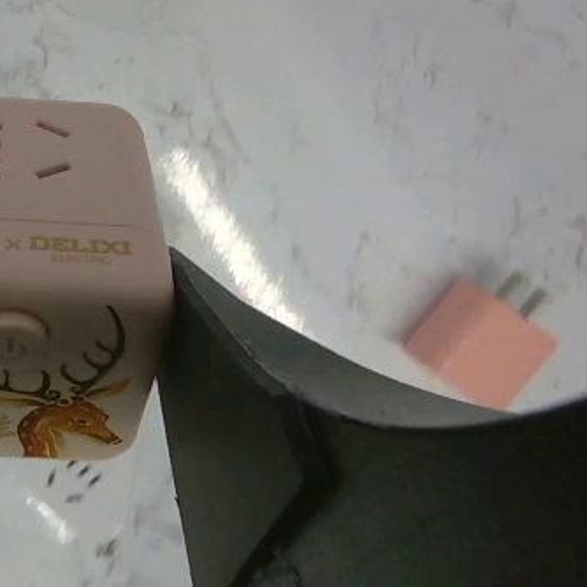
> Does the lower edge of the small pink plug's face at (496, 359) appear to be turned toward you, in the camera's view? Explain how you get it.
Normal (right, down, forward): [0.26, 0.28, -0.92]
Result: no
